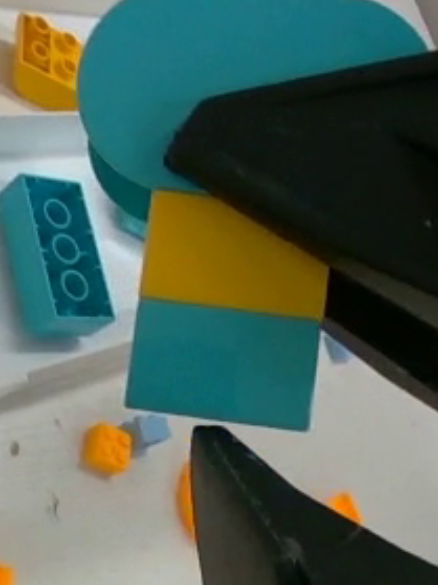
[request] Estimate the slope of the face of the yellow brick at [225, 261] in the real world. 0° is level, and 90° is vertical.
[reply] 49°
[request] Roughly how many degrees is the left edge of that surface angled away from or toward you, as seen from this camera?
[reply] 3° toward me
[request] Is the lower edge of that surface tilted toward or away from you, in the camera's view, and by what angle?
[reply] 5° toward me
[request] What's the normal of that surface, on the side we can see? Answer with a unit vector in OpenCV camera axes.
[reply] x=0.05, y=-0.05, z=-1.00
